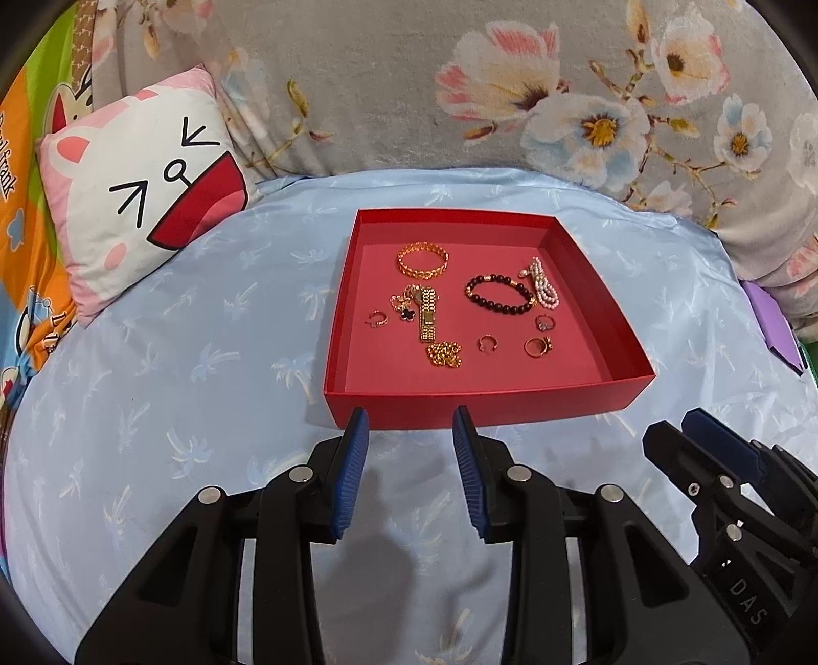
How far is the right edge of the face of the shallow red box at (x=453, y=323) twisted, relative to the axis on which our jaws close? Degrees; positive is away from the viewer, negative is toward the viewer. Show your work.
Normal (right, down, forward): x=0.01, y=-0.65, z=-0.76
Line between the fingertips: x=1.00, y=0.01, z=0.01
Result: 0

